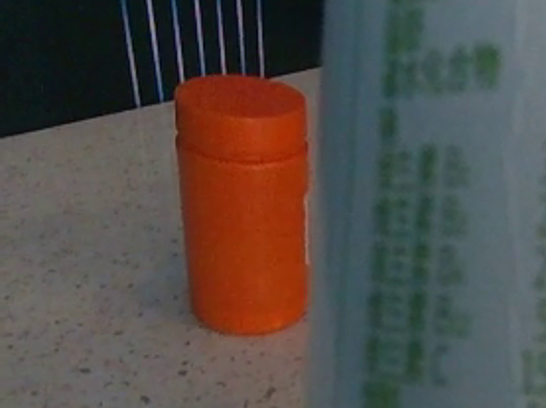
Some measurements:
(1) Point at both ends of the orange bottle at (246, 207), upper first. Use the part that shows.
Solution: (238, 76) and (255, 334)
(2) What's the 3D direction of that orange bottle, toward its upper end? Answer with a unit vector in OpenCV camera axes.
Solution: [-0.02, -0.89, -0.45]
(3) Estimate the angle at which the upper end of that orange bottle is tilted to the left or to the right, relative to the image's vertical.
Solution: Left by 4 degrees.
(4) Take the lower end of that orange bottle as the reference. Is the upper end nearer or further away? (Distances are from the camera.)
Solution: Nearer.
